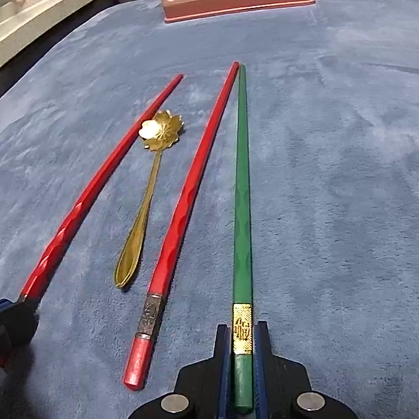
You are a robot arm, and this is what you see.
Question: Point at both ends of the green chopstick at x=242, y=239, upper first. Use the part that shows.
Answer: x=242, y=65 and x=242, y=413

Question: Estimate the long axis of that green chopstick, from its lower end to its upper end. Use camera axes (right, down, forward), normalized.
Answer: x=0.06, y=-0.75, z=0.66

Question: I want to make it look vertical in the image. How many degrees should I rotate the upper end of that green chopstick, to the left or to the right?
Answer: 0°

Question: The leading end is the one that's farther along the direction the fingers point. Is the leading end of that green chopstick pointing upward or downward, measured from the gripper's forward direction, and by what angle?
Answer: 40° up

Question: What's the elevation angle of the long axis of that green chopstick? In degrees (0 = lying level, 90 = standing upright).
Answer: 1°

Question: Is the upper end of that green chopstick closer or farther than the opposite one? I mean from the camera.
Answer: farther

